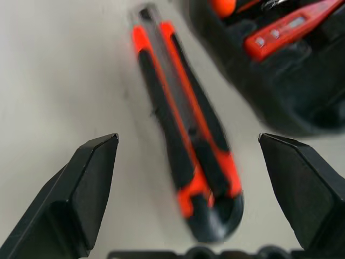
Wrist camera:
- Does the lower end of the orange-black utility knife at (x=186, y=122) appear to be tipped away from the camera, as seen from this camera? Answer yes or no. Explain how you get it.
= Ends: lower (x=227, y=238); upper (x=144, y=5)
Axis, upper to lower (right, down, forward): x=0.31, y=0.92, z=-0.23
Result: No.
